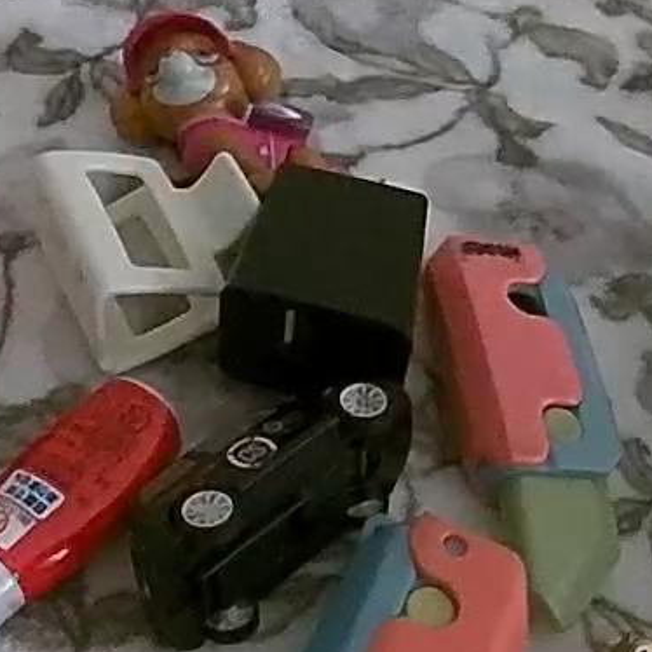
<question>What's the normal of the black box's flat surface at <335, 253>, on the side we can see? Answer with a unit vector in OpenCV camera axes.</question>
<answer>x=0.11, y=-0.72, z=-0.68</answer>
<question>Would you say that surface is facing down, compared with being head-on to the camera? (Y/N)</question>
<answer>N</answer>
